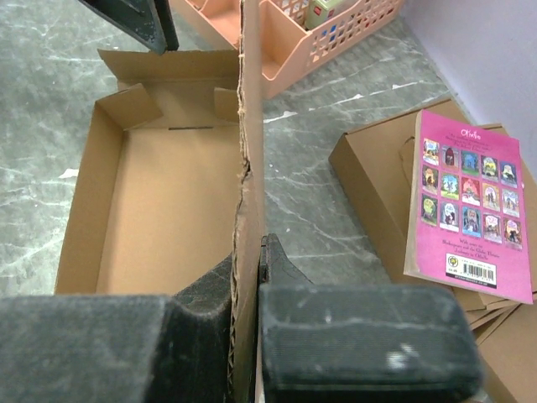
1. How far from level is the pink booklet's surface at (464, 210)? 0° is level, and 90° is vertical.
1°
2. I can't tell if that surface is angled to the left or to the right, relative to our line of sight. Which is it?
Right
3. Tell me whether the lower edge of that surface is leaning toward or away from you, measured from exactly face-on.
Toward
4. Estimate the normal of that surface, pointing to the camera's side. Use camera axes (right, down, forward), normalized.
(0.12, -0.37, -0.92)
